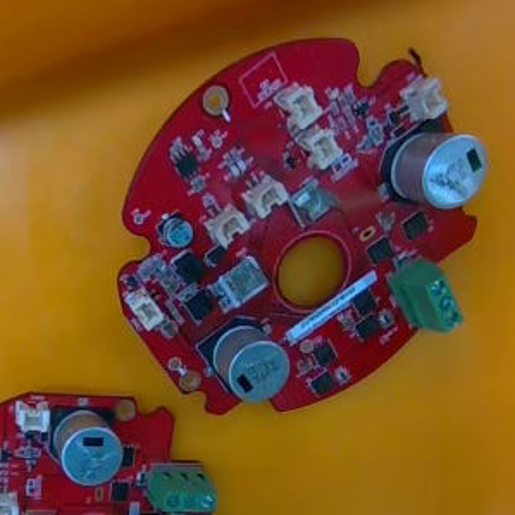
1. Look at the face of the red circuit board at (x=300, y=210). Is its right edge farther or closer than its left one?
Farther.
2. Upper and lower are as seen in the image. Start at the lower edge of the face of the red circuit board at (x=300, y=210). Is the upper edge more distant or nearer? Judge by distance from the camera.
Nearer.
